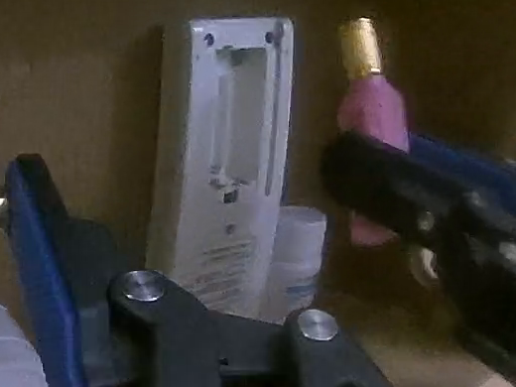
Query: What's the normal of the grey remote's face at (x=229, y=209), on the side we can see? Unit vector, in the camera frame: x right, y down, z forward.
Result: [0.62, 0.26, -0.74]
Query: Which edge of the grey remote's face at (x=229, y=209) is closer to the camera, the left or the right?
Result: The left edge
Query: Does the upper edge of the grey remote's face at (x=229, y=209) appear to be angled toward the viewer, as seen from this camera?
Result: Yes
